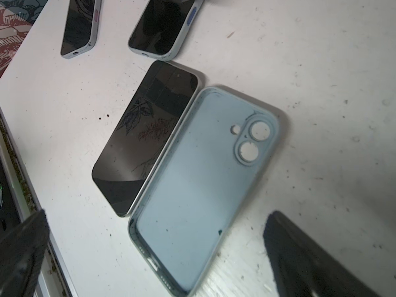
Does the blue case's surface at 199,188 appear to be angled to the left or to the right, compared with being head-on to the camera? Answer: Left.
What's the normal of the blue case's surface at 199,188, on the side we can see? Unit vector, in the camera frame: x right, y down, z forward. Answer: [-0.36, -0.15, -0.92]
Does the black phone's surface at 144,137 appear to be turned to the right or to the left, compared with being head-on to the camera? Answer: Left.
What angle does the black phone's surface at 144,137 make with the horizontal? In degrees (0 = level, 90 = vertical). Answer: 1°.
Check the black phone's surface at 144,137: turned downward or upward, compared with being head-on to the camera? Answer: Up.
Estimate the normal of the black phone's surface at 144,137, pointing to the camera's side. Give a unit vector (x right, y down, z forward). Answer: [-0.38, -0.14, -0.91]
